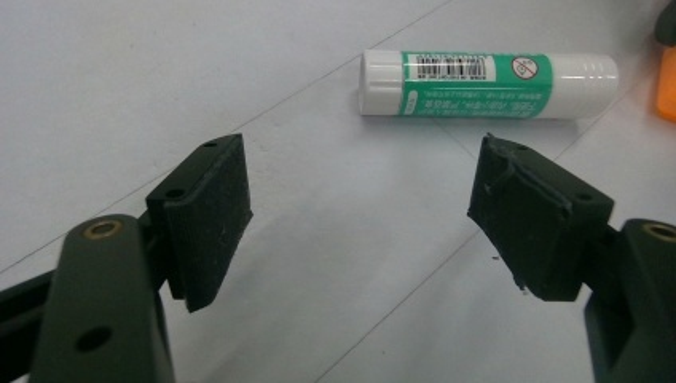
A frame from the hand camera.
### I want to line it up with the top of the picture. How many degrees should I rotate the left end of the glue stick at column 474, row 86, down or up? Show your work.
Ends: left column 360, row 86; right column 617, row 86
Result: 0°

